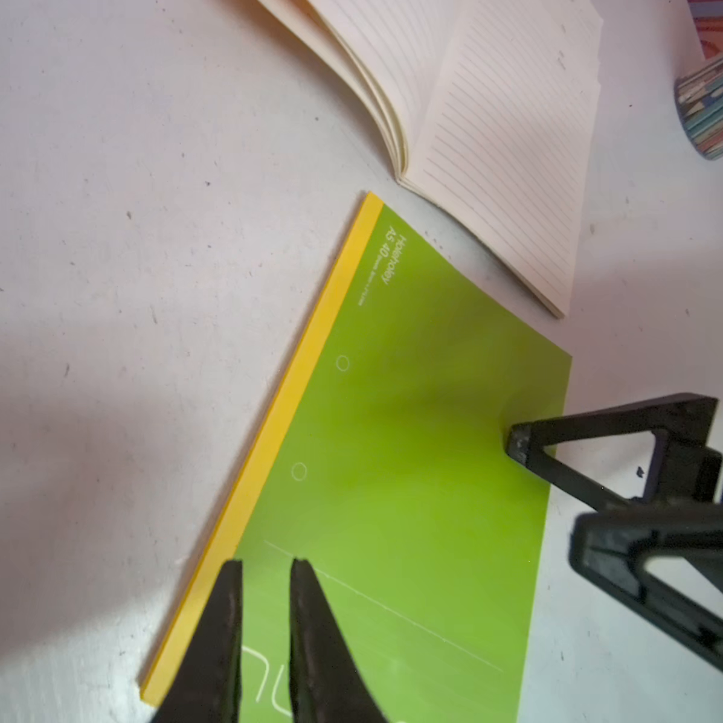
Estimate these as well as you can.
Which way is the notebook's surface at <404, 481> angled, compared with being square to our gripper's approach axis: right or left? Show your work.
Normal (right, down, forward): (0.60, -0.14, -0.78)
Fingers: (-0.21, -0.46, 0.86)
Result: right
